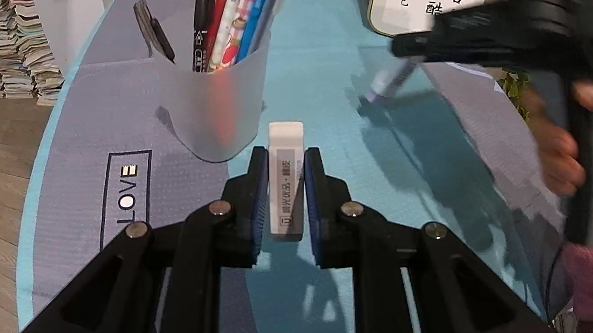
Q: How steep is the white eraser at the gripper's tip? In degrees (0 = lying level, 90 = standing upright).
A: 23 deg
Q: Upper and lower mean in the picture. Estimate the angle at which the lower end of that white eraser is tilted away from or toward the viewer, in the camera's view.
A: 3 deg toward
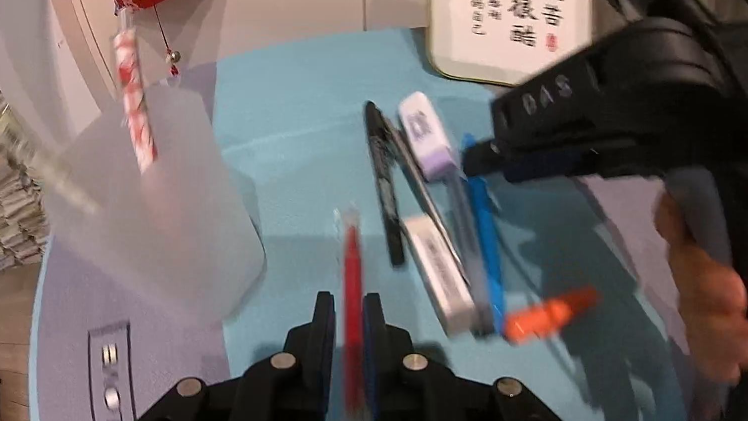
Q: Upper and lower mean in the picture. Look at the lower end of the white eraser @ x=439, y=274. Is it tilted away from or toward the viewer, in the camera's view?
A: toward
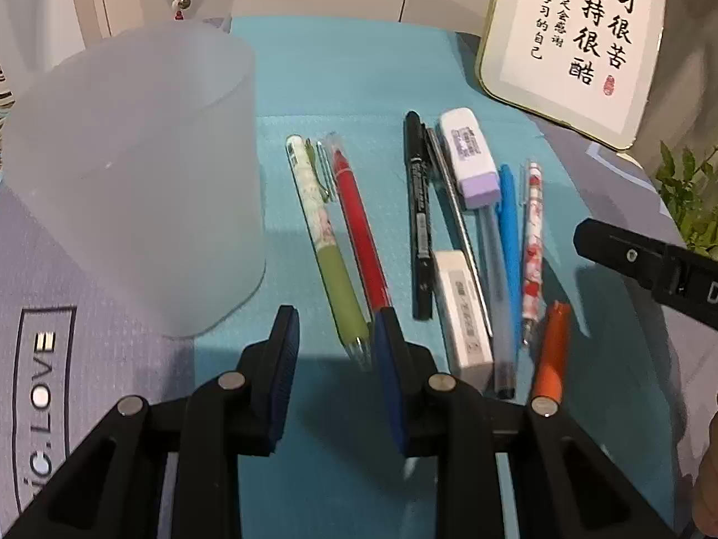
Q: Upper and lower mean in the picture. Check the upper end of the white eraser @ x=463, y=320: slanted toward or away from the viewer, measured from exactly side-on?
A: away
